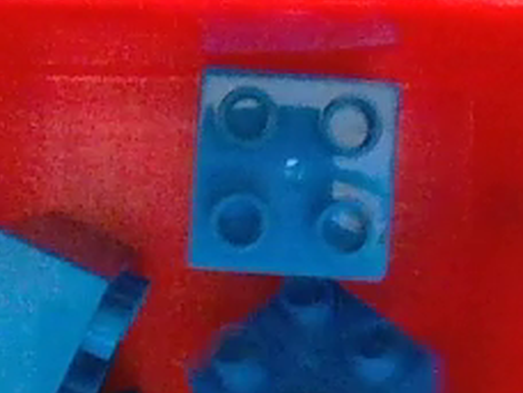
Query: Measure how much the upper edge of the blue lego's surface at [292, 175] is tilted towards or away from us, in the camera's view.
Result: Towards us by 5°
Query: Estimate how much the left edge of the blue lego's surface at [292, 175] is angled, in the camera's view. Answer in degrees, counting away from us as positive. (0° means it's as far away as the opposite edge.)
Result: 1
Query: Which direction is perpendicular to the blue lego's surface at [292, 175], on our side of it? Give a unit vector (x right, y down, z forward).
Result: (-0.04, 0.10, -0.99)
